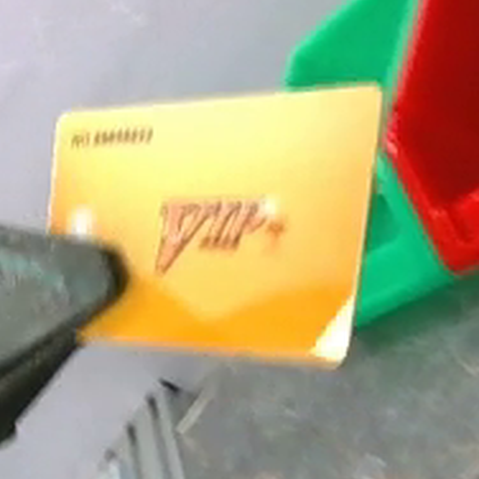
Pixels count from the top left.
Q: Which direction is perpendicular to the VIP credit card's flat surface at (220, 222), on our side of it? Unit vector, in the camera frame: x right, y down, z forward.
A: (-0.47, -0.21, -0.86)
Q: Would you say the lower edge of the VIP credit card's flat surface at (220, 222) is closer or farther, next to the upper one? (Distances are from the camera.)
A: closer
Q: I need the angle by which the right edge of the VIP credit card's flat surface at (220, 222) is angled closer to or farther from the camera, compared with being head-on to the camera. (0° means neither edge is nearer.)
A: 30° closer
